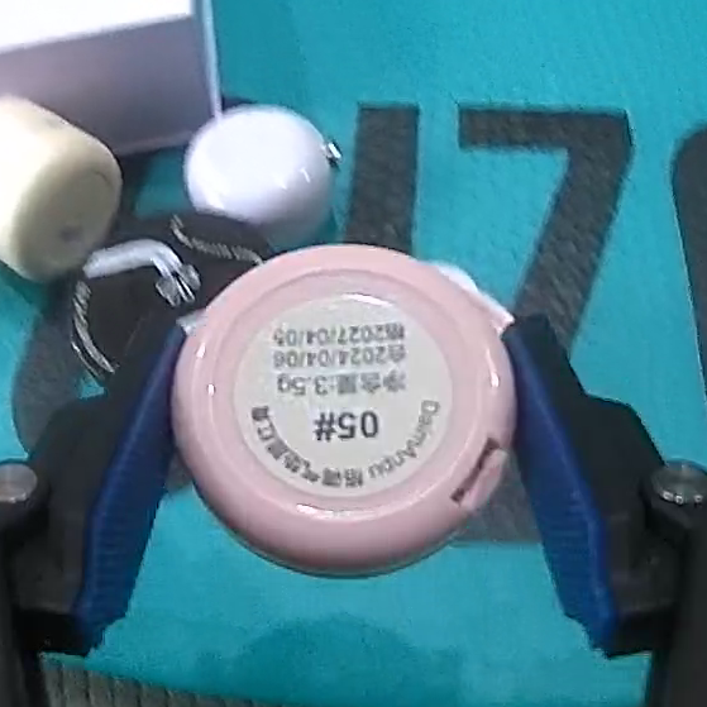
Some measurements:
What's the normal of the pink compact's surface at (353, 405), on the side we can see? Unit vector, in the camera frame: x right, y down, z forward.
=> (0.00, -0.30, -0.95)
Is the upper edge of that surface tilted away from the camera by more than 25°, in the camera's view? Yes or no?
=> No.
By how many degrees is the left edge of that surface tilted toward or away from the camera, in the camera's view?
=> 0°.
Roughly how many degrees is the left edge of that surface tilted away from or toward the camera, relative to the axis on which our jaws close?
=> Away from the camera by 1°.
